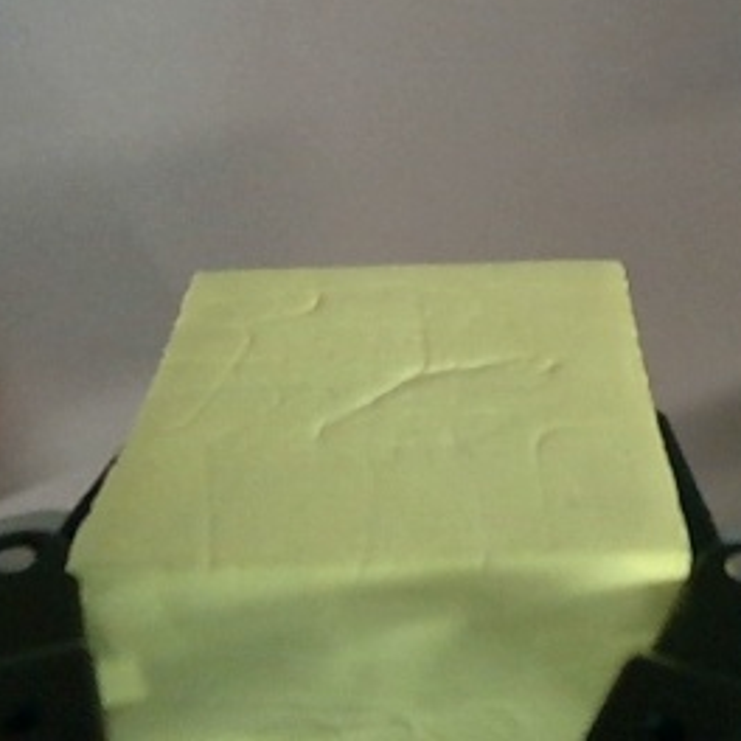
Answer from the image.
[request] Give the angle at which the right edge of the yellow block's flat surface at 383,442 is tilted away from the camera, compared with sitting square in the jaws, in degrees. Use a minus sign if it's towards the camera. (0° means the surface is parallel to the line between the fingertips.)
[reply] 1
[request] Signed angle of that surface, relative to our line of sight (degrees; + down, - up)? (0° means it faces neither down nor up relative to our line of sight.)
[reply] -50
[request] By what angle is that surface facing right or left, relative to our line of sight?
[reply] 4 degrees left
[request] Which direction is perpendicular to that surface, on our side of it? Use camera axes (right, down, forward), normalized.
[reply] x=-0.05, y=-0.80, z=-0.60
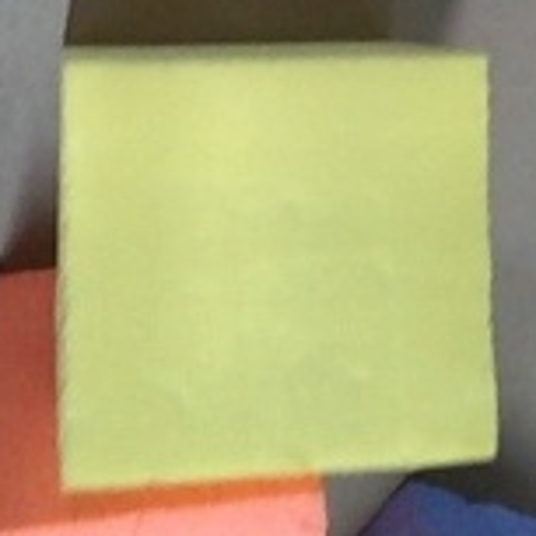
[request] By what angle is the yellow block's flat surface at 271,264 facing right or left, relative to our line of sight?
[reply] 9 degrees right
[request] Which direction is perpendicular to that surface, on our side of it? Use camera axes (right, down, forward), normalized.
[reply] x=0.16, y=0.18, z=-0.97
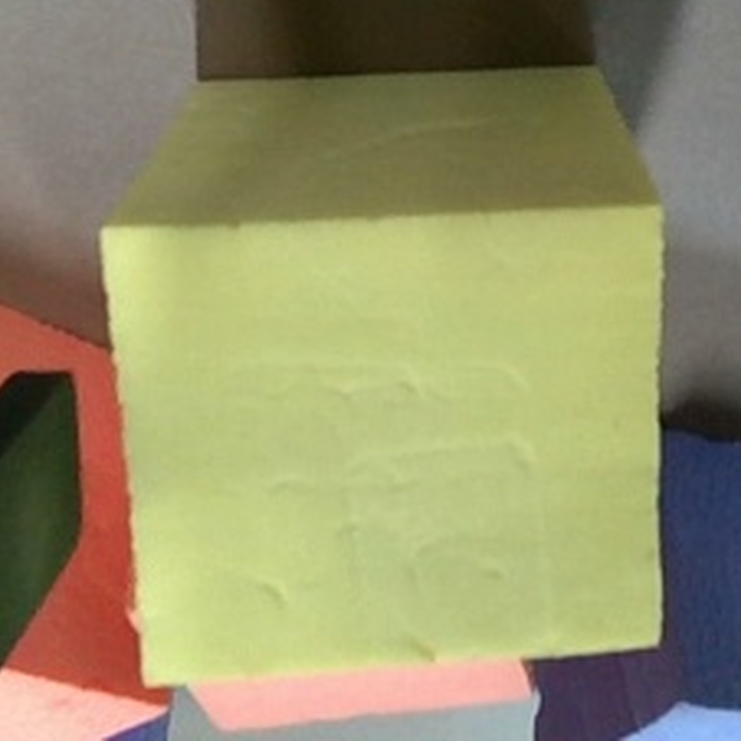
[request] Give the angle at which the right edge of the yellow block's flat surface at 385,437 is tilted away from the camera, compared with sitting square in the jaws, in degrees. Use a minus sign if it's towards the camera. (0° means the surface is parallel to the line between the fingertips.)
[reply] 4
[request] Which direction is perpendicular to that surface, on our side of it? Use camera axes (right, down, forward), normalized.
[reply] x=-0.04, y=0.47, z=-0.88
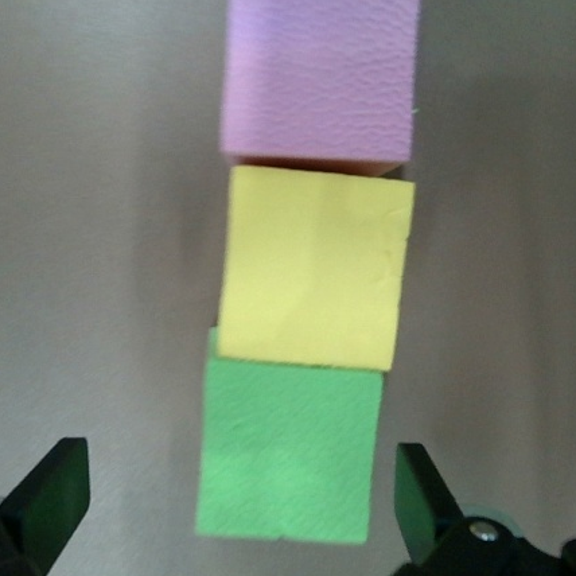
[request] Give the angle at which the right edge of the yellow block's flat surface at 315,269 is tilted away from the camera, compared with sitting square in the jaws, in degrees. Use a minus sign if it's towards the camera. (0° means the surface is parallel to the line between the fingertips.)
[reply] 4
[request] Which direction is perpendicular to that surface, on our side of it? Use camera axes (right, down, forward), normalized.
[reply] x=0.10, y=0.10, z=-0.99
